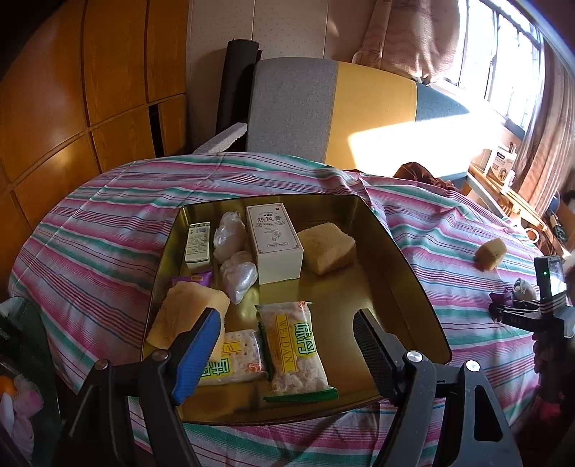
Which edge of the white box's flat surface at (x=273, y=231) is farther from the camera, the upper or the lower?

the upper edge

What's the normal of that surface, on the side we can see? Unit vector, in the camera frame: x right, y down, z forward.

[0.07, -0.75, -0.66]

